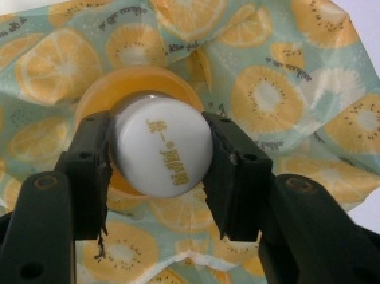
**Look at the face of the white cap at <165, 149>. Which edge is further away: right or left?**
Right.

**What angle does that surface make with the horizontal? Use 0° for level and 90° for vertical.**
6 degrees.

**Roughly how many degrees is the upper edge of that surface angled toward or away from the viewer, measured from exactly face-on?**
Toward by 4 degrees.

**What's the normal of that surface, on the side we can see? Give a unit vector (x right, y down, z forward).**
[0.29, 0.05, -0.96]

